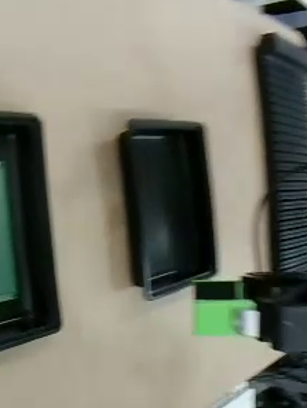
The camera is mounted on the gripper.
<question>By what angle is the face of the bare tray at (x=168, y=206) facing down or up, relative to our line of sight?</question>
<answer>Up by 2 degrees</answer>
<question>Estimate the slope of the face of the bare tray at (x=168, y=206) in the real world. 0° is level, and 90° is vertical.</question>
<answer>5 degrees</answer>
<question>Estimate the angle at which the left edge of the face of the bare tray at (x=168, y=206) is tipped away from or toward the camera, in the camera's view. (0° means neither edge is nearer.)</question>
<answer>Toward by 52 degrees</answer>
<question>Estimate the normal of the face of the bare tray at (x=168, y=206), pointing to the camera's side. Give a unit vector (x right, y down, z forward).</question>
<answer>(0.77, -0.03, -0.63)</answer>
